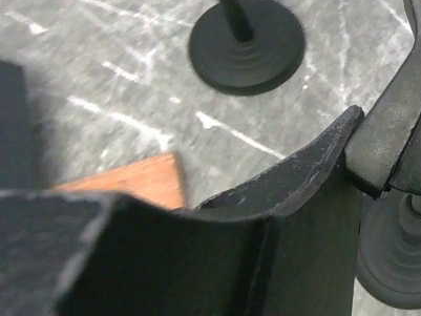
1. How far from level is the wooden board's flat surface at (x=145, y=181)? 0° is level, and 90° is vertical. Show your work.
Normal (right, down, forward): [-0.28, -0.30, -0.91]
Up: [-0.29, -0.31, -0.91]
Result: 1°
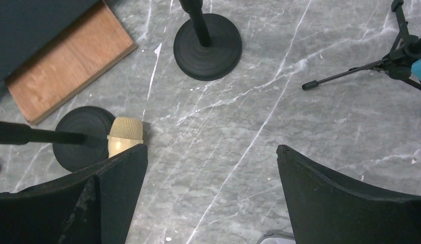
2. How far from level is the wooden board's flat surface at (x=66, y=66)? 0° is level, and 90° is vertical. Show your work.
Normal (right, down, forward): [-0.14, -0.13, -0.98]
Up: [-0.14, -0.14, -0.98]
Result: 1°
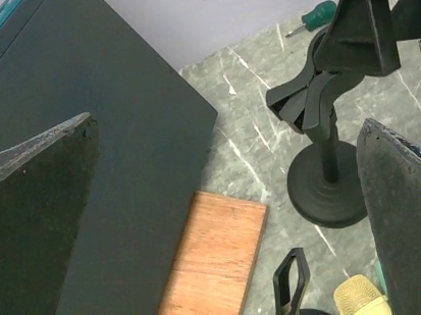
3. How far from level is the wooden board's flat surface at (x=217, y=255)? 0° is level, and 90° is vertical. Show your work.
Normal (right, down, forward): [-0.22, -0.48, -0.85]
Up: [-0.23, -0.49, -0.84]
Result: 1°
